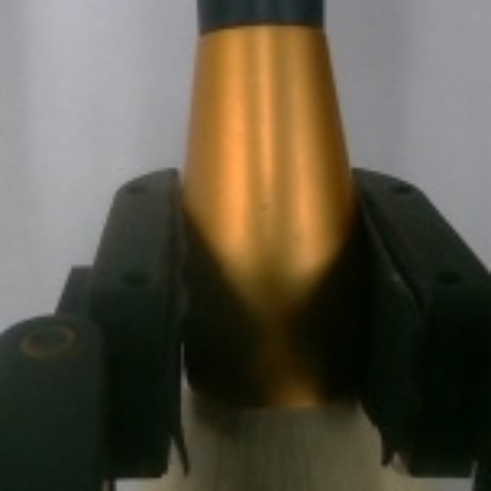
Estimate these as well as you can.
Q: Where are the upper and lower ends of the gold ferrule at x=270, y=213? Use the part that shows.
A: x=265, y=26 and x=275, y=405
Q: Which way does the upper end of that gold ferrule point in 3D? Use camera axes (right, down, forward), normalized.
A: [-0.03, -0.99, -0.14]
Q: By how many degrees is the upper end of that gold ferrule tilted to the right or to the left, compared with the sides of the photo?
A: 1° left.
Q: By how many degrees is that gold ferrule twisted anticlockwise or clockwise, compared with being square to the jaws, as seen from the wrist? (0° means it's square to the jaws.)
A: 2° anticlockwise.
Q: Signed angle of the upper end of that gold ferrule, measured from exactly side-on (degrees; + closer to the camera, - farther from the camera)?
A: 6
